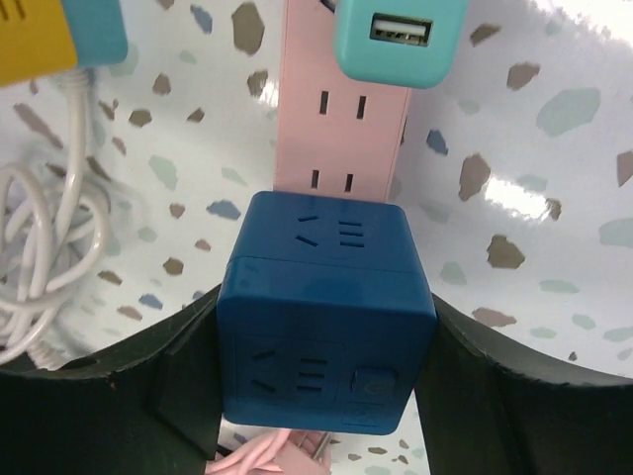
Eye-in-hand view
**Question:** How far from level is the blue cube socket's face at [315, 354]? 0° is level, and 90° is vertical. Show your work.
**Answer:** Normal (right, down, forward): x=-0.04, y=0.49, z=-0.87
Up: x=-0.28, y=0.49, z=-0.82
Result: 14 deg.

